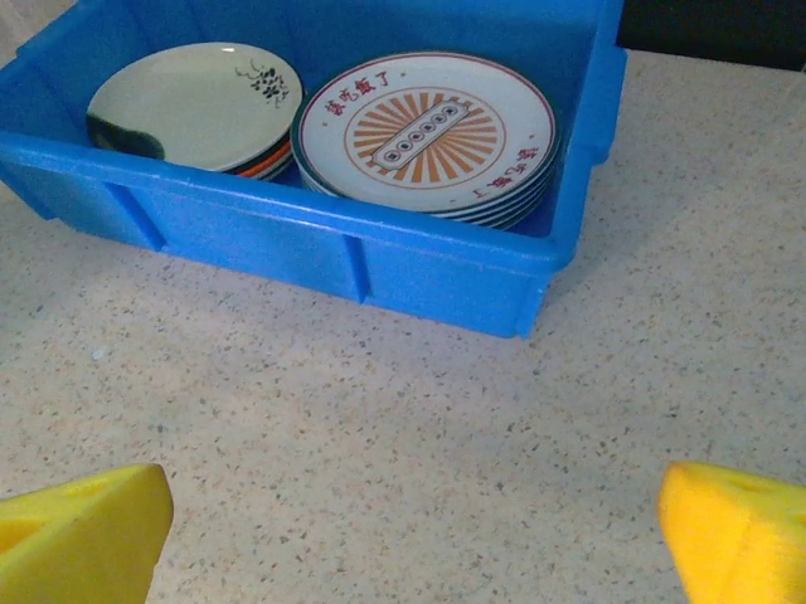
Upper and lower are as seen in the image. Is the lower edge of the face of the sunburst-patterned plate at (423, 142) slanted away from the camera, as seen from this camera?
No.
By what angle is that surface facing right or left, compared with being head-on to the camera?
2 degrees left.
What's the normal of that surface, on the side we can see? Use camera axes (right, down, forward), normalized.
(-0.05, -0.55, -0.83)
